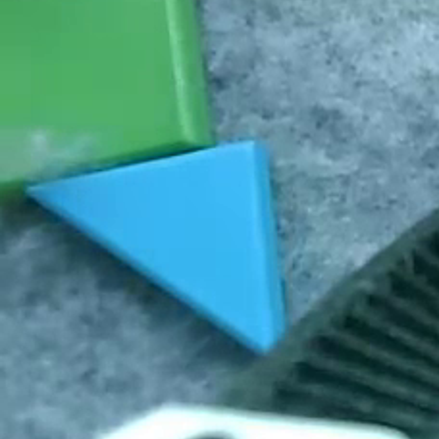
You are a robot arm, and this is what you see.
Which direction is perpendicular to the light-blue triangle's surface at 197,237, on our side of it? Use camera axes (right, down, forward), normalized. (-0.35, -0.05, -0.94)
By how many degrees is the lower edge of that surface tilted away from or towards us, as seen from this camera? towards by 2 degrees
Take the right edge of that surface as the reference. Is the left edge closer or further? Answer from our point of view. further
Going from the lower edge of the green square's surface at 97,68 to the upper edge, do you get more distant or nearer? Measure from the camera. more distant
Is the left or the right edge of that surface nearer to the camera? right
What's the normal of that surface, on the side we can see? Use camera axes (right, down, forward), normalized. (-0.37, -0.07, -0.93)
